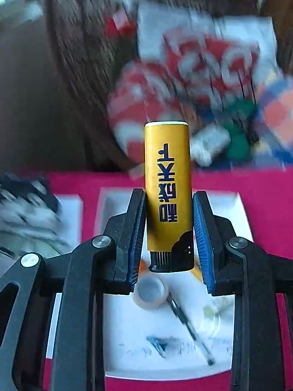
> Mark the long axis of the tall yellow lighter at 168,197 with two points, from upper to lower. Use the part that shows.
164,121 and 171,272
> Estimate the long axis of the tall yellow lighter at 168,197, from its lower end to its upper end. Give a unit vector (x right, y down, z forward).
x=-0.04, y=-1.00, z=-0.03
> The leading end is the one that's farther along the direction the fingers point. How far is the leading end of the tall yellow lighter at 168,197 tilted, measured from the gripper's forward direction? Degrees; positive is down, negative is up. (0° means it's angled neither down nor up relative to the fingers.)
-64
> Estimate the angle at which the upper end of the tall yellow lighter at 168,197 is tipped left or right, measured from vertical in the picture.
left by 3°
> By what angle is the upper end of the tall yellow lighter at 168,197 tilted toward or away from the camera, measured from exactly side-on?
toward by 3°
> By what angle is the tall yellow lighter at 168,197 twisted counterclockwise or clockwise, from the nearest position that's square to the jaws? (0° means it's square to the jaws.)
counterclockwise by 3°
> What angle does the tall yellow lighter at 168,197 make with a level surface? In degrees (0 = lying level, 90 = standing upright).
35°
